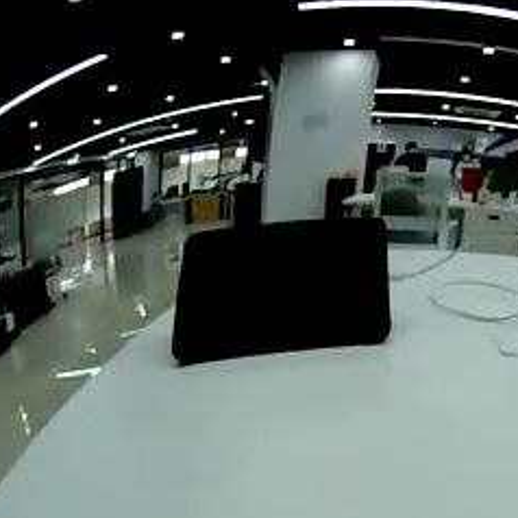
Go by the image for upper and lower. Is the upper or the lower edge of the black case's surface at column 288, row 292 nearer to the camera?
the lower edge
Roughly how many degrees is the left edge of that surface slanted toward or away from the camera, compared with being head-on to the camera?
5° away from the camera
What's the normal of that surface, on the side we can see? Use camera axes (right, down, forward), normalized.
[-0.14, -0.37, -0.92]
